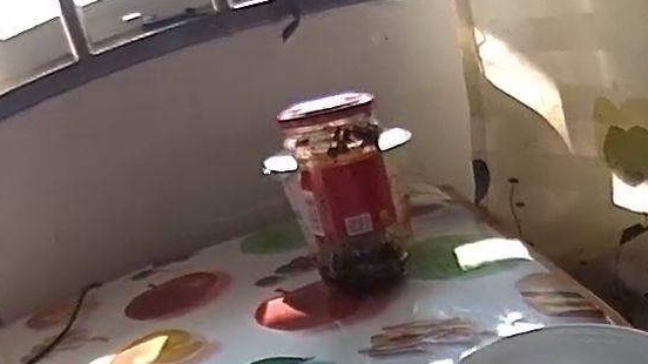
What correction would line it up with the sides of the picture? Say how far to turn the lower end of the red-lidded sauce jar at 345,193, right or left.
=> Turn it 14 degrees left
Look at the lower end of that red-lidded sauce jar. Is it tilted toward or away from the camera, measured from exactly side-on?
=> Away
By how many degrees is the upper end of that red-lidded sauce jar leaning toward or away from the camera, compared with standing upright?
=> 0 degrees
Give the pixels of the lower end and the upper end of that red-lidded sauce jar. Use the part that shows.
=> 368,290 and 320,97
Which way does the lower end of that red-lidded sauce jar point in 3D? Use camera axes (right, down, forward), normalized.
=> [0.23, 0.95, 0.23]
